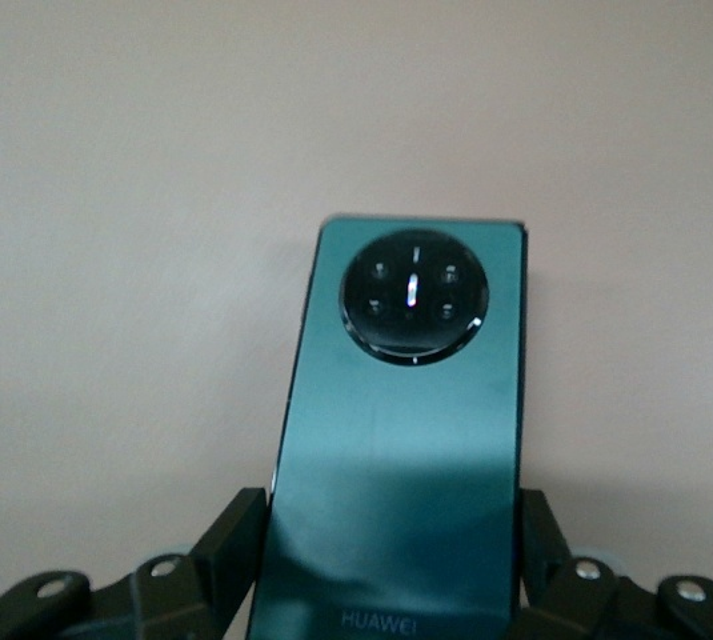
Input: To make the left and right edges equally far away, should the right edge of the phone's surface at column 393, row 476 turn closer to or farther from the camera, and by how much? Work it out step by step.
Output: Normal (right, down, forward): [-0.19, -0.33, -0.93]
Result: turn it 7° farther from the camera
